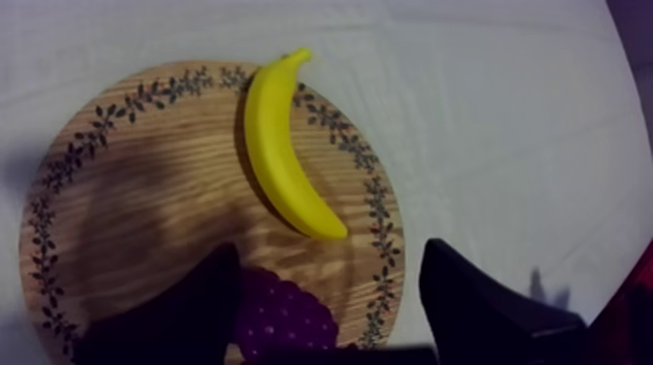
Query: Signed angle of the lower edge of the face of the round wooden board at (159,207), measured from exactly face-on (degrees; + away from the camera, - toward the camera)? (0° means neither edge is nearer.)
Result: -4
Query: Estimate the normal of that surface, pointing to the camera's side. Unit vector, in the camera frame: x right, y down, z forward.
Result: x=0.37, y=-0.14, z=-0.92
